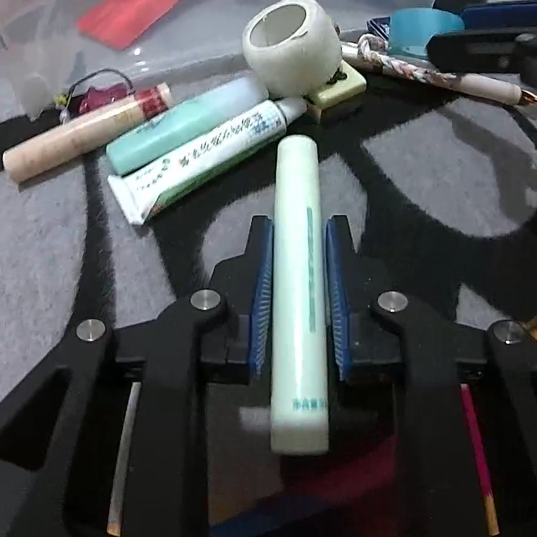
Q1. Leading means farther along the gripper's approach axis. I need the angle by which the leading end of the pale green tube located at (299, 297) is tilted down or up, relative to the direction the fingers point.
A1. 31 degrees up

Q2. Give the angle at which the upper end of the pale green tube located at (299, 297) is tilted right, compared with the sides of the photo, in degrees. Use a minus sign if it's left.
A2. 0

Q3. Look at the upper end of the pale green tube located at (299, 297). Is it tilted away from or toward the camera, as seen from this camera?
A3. away

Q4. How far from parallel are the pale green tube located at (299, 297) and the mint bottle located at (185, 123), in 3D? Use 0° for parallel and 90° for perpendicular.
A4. 52 degrees

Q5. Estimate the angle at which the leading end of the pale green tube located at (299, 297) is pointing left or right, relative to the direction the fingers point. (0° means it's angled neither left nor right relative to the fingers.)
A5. 1 degree left

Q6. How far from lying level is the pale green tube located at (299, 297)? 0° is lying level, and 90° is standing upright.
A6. 3 degrees

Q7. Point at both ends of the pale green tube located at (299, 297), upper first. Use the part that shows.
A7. (298, 135) and (300, 455)

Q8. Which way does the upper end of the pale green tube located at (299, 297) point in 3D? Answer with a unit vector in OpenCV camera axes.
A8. [0.04, -0.92, 0.39]

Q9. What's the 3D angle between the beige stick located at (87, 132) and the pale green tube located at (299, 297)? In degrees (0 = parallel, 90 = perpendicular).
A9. 56 degrees

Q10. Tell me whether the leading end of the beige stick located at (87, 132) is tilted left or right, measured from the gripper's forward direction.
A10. right

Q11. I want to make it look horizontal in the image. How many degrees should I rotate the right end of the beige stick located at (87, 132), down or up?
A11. turn it 27 degrees down

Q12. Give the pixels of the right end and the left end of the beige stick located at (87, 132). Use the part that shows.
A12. (171, 92) and (6, 175)

